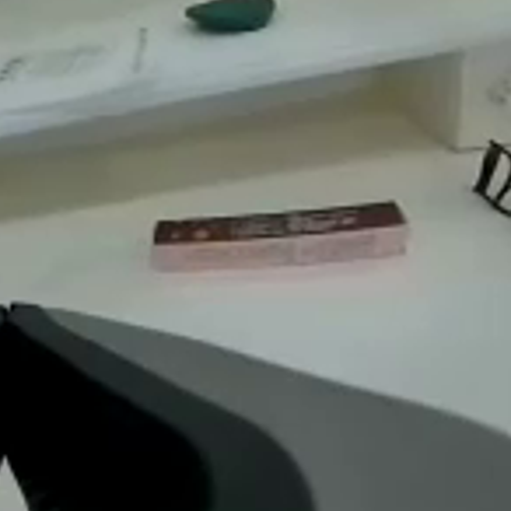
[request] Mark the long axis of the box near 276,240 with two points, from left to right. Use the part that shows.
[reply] 151,246 and 407,227
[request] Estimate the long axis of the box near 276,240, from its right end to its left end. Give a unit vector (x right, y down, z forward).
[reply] [-1.00, 0.06, 0.00]
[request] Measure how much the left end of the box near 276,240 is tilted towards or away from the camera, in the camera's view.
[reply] 2 degrees towards
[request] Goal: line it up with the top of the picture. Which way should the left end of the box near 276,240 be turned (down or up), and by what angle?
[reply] Turn it 4 degrees up
